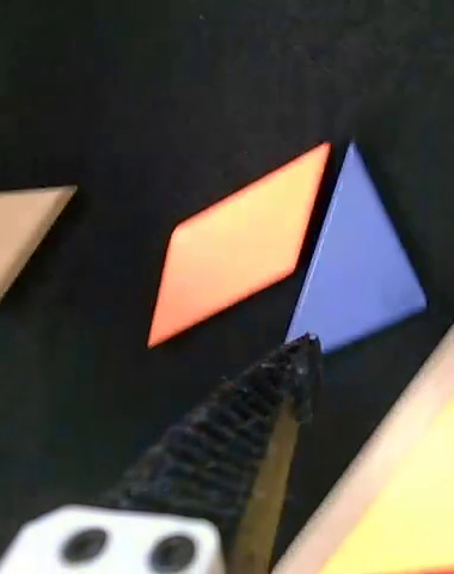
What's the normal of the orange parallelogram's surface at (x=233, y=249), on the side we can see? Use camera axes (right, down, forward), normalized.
(-0.26, 0.25, -0.93)
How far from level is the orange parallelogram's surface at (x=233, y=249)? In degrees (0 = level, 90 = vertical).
0°
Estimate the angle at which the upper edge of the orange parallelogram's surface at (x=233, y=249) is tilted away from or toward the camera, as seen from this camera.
toward by 11°
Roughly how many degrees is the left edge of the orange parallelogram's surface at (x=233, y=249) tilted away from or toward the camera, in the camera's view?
away by 15°
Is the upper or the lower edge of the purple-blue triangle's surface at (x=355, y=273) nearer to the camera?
upper
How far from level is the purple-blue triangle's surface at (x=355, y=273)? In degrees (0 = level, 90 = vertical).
1°
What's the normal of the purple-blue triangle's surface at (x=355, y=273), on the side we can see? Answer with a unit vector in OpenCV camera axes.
(-0.24, 0.24, -0.94)
